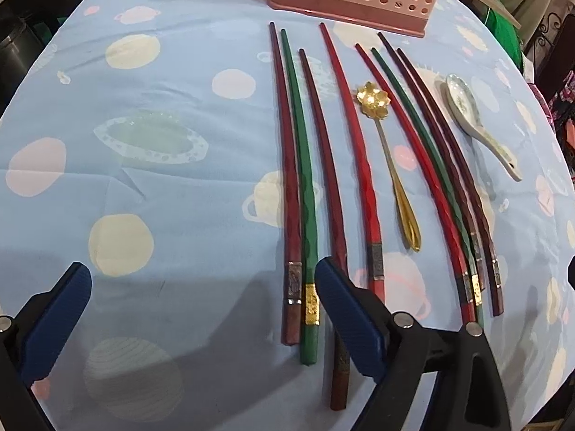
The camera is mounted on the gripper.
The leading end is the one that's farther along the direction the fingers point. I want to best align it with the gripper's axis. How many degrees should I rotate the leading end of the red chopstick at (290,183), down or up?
turn it down by 47 deg
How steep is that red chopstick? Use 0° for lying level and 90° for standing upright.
0 deg
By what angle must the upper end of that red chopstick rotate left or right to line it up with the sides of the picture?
turn it right by 4 deg
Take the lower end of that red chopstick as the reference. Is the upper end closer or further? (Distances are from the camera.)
further
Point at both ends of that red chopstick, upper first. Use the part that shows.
(271,22) and (290,345)
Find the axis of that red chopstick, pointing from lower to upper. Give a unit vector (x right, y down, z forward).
[-0.04, -0.94, 0.35]
